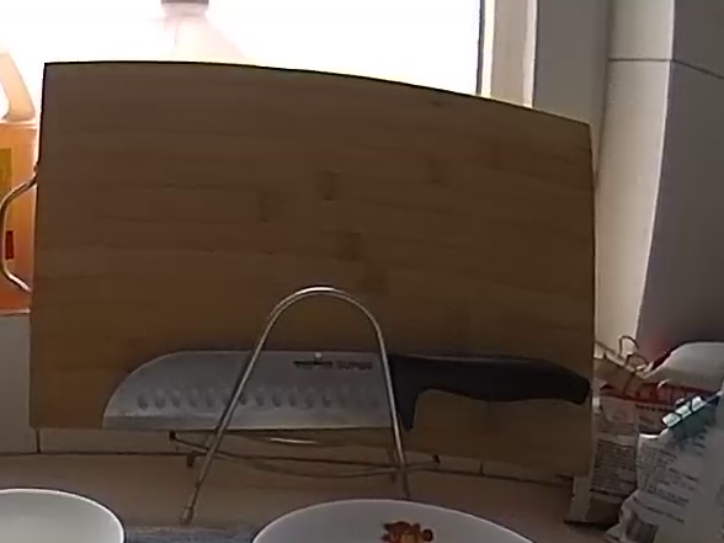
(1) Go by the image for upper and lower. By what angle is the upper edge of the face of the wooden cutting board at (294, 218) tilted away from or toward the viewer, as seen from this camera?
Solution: 16° away from the viewer
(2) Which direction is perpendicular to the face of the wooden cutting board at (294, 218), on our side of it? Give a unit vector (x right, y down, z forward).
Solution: (0.19, -0.22, -0.96)
